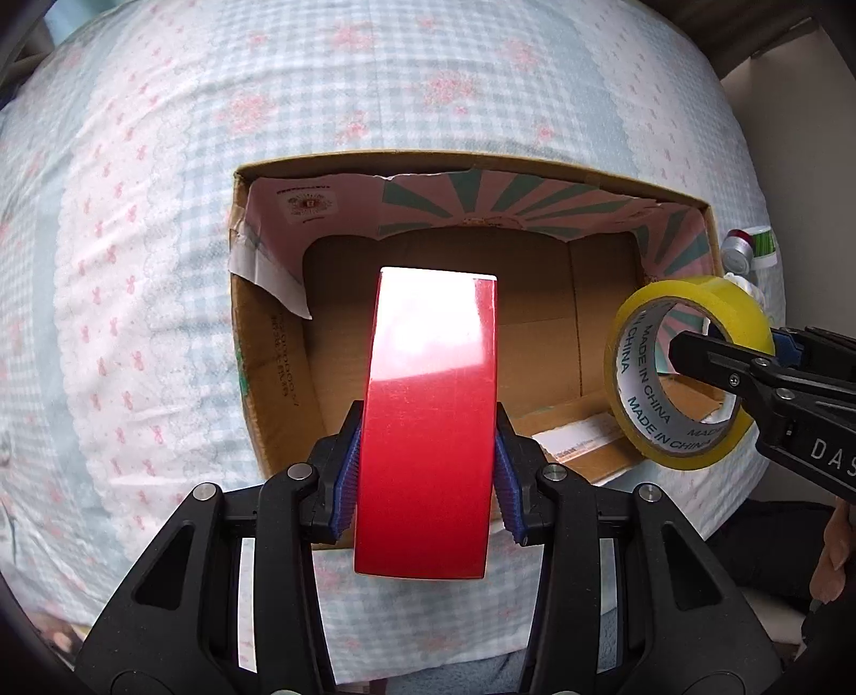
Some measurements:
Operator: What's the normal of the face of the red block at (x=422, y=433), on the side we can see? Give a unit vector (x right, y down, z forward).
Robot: x=0.08, y=-0.25, z=-0.96
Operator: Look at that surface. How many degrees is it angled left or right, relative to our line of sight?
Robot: 4° right.
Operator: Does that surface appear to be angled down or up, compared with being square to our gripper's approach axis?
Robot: Up.
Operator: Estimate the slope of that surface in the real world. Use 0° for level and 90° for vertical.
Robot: 20°.
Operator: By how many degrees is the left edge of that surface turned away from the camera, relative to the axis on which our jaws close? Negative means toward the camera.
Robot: -4
